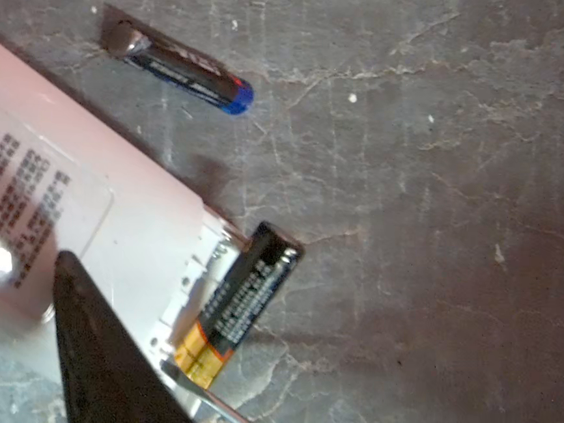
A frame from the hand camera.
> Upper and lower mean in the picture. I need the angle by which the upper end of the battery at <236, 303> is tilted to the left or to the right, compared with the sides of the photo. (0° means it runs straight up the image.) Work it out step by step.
Ends: upper <282, 231>; lower <189, 378>
Result: To the right by 32°
